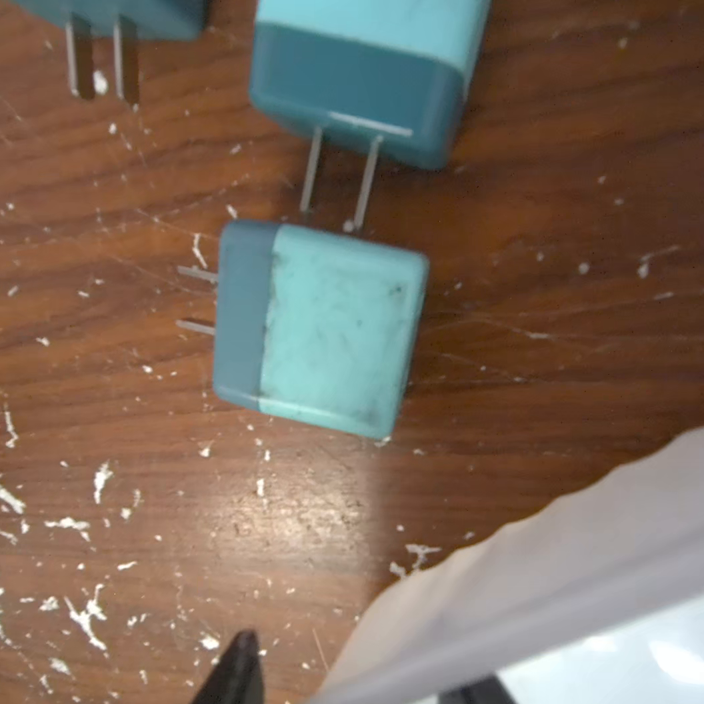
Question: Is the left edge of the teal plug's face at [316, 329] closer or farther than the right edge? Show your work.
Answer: Normal (right, down, forward): x=-0.18, y=0.19, z=-0.97
Result: Farther.

